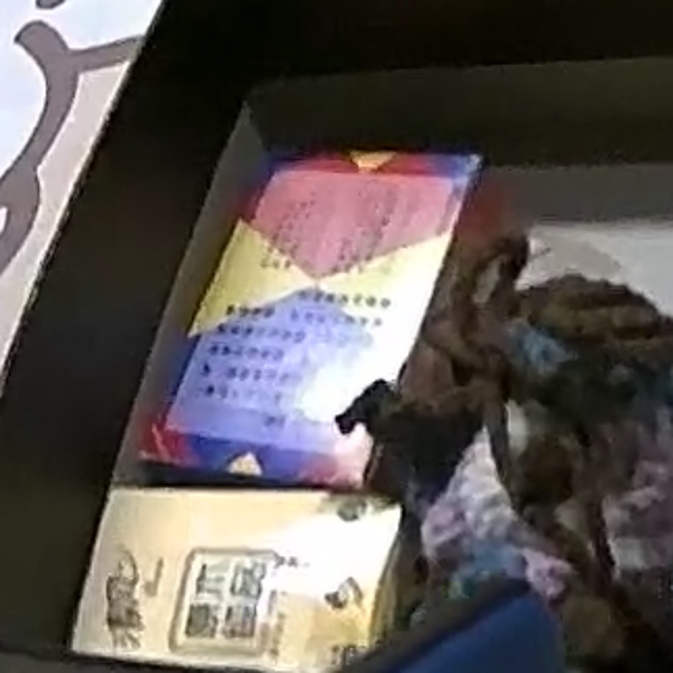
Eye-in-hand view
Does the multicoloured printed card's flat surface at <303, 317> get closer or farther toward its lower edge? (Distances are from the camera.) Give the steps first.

Normal (right, down, forward): x=-0.38, y=-0.57, z=-0.73
Result: Closer

